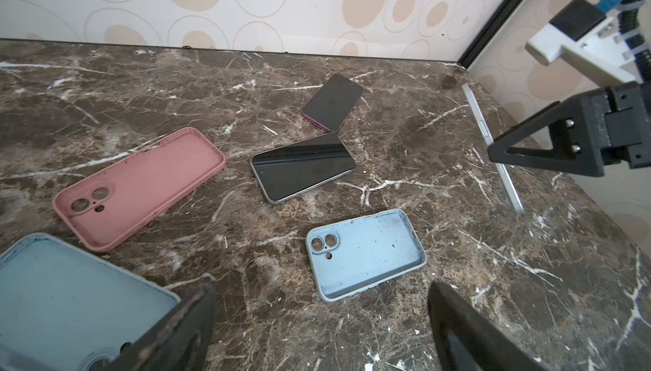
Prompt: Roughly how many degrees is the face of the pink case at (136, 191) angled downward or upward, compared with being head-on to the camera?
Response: up by 31 deg

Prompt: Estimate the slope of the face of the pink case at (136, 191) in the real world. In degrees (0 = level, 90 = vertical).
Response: 1 deg

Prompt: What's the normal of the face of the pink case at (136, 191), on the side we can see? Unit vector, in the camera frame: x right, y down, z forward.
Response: (0.29, -0.50, -0.82)

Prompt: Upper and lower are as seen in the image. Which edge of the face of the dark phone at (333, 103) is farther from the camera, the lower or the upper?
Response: upper

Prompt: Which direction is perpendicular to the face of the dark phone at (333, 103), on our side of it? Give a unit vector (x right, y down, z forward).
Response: (0.27, -0.49, -0.83)

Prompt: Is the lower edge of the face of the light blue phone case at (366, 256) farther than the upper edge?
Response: nope

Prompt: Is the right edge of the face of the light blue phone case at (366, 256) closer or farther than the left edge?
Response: farther

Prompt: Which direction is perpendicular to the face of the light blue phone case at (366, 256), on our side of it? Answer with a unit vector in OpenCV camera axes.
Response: (0.28, -0.50, -0.82)

